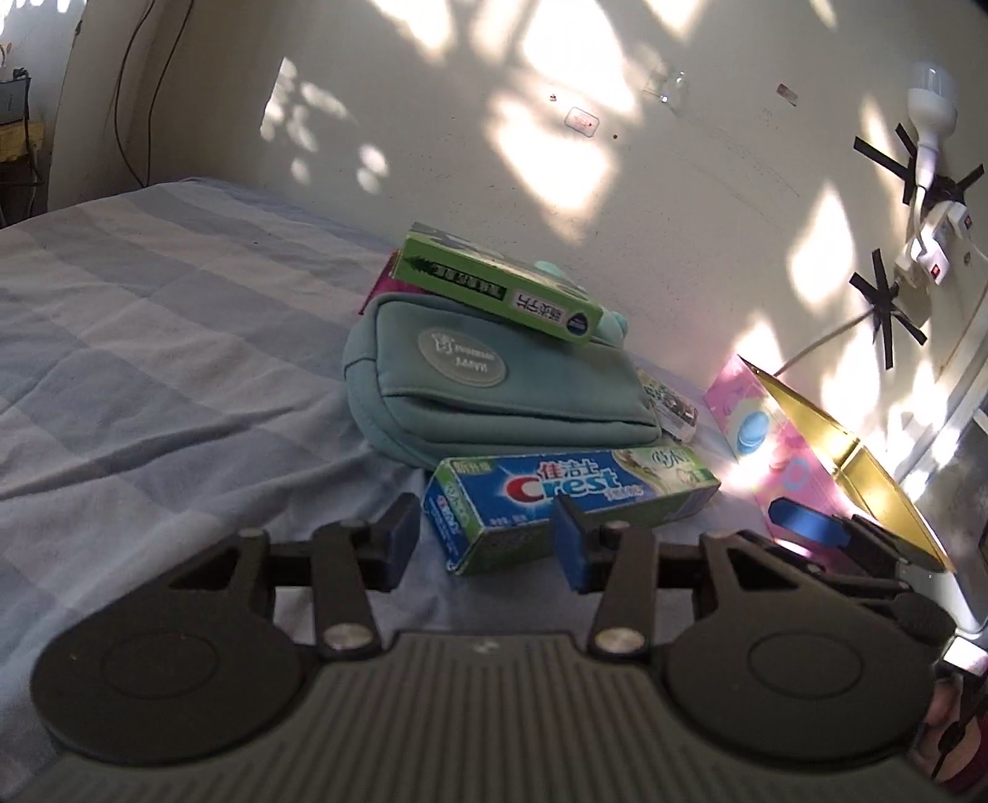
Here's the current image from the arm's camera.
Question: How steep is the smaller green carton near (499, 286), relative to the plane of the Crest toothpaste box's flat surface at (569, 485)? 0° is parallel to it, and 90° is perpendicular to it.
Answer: 0 deg.

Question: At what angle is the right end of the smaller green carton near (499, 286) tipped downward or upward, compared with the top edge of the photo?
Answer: 21 deg downward.

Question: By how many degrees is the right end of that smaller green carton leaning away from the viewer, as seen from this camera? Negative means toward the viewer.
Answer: 11

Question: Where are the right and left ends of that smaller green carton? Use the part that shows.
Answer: (597, 326) and (400, 250)

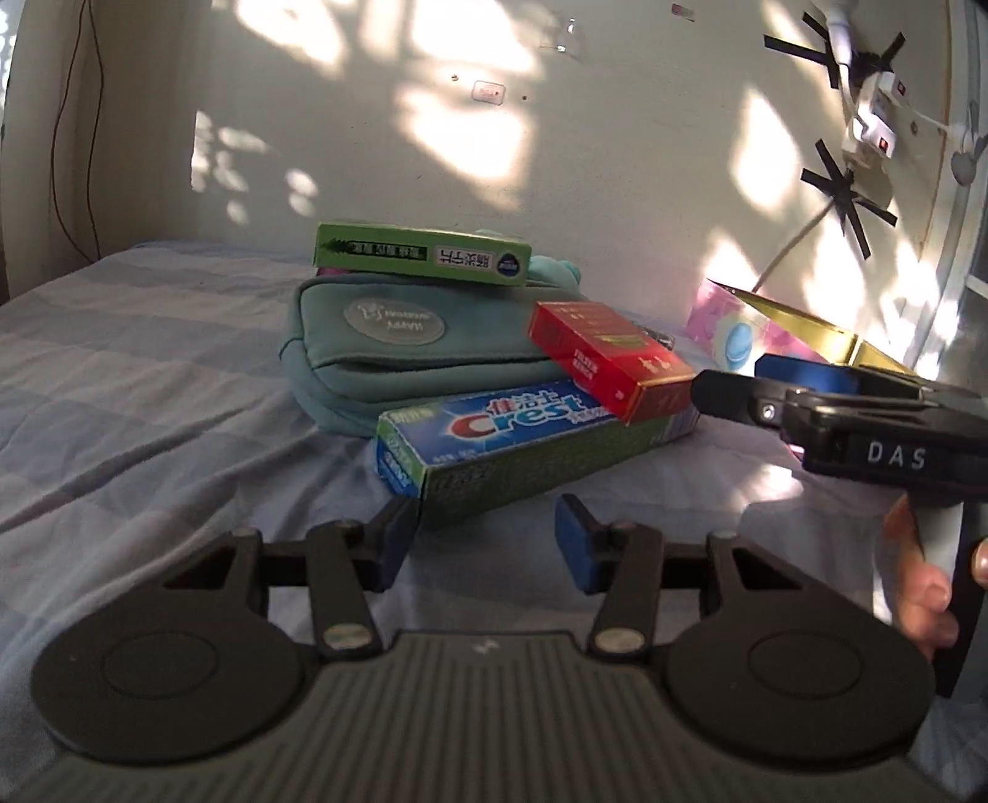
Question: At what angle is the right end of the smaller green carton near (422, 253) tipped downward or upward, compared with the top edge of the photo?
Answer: 7 deg downward.

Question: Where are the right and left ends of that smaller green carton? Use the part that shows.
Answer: (529, 268) and (315, 242)

